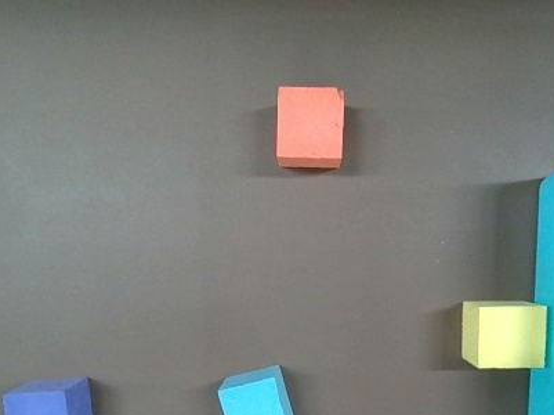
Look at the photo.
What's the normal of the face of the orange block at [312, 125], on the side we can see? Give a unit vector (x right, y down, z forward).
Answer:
[-0.11, 0.07, -0.99]
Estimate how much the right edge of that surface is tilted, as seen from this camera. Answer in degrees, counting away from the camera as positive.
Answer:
-3
